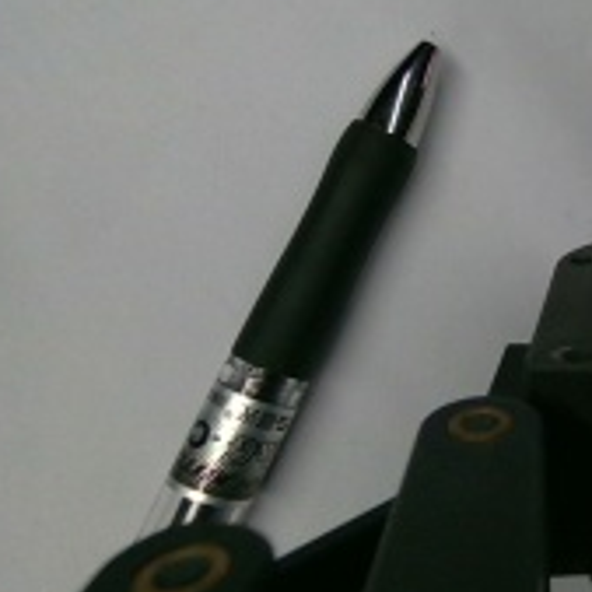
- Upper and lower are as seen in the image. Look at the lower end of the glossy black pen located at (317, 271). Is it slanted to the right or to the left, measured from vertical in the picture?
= Left.
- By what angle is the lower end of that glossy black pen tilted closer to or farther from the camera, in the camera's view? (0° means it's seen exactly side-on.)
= Farther by 1 degree.
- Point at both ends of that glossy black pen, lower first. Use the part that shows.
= (192, 530) and (428, 43)
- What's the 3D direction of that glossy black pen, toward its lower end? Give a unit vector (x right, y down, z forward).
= x=-0.40, y=0.91, z=0.06
